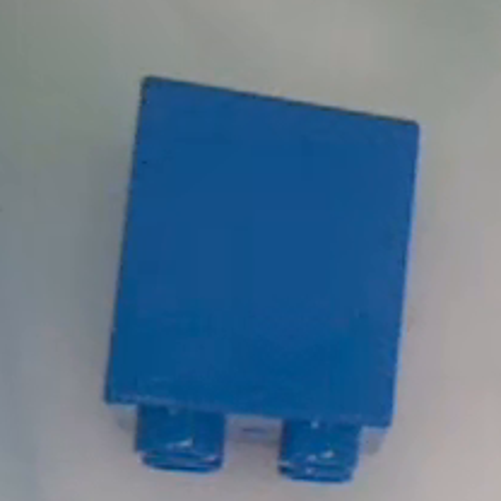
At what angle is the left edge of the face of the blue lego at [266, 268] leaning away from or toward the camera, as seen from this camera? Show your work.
Normal (right, down, forward): [0.00, -0.22, -0.97]
Result: 0 degrees
